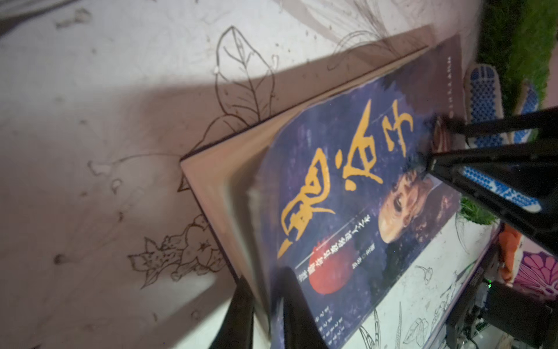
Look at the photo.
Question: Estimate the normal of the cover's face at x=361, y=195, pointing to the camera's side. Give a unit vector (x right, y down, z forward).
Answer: (0.53, 0.13, -0.84)

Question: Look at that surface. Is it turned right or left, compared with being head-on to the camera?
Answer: right

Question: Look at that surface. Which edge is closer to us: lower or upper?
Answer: upper

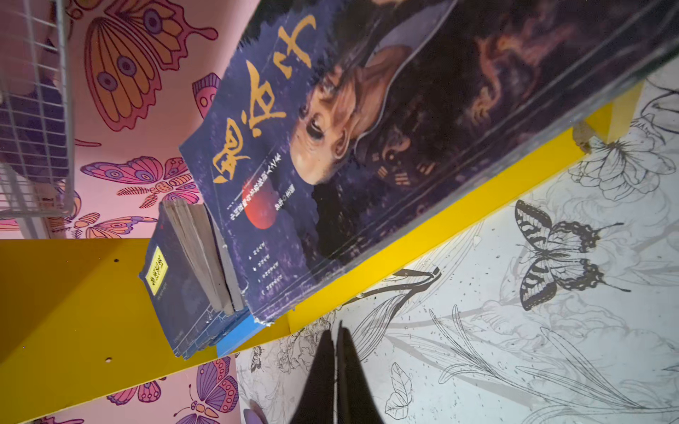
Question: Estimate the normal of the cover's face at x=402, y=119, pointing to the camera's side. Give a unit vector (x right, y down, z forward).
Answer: (-0.63, 0.09, -0.77)

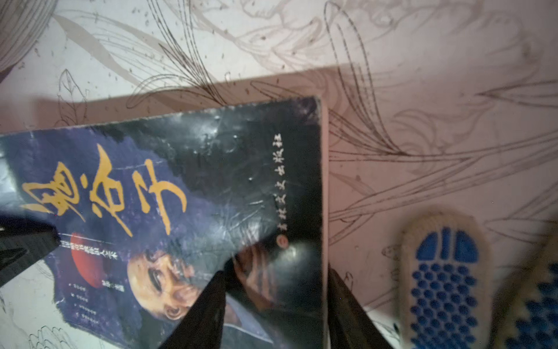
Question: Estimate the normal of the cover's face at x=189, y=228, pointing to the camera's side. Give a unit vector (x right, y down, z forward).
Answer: (-0.28, 0.21, -0.94)

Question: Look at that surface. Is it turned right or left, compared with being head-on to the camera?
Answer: left

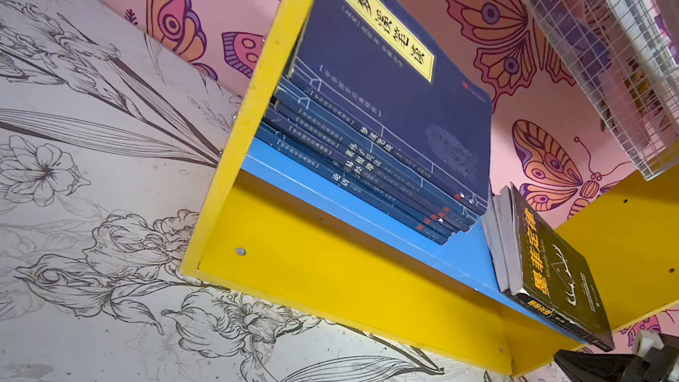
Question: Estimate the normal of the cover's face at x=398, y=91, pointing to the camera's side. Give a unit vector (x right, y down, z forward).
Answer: (0.48, -0.43, -0.77)

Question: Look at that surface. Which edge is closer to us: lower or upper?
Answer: lower

